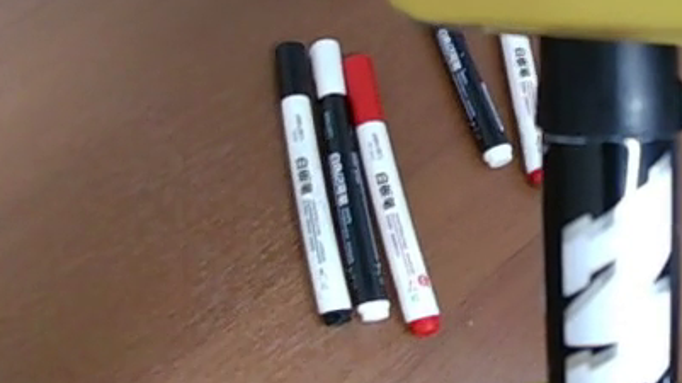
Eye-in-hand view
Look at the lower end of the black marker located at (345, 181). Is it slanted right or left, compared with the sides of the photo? right
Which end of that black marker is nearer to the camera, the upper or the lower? lower
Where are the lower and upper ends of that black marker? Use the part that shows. (375, 321) and (324, 39)
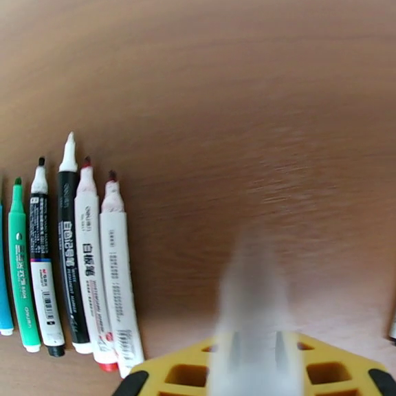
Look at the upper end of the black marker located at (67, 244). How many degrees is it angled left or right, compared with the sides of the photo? left by 3 degrees
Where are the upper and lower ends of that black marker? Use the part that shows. (71, 132) and (84, 354)
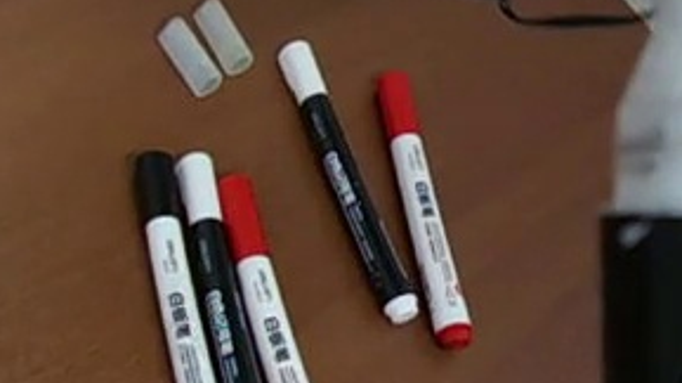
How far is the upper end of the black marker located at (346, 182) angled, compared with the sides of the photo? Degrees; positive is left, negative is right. 22
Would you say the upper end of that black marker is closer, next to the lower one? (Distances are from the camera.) no
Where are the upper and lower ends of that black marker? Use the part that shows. (291, 42) and (406, 321)
